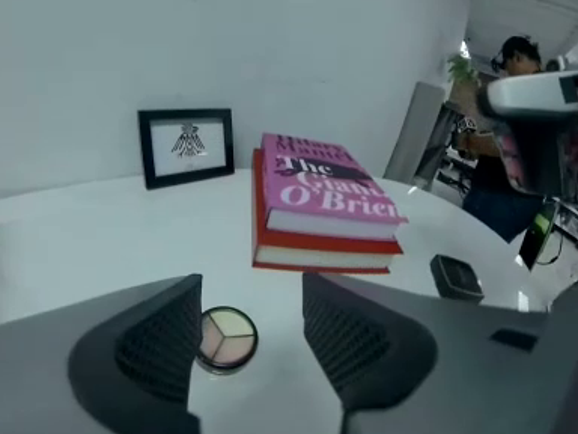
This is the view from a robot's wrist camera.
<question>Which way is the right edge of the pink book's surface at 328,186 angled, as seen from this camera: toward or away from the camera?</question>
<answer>Away</answer>
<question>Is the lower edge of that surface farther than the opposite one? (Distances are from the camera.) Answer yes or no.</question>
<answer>No</answer>
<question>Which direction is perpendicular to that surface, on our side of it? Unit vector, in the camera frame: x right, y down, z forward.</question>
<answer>(0.25, -0.77, -0.59)</answer>
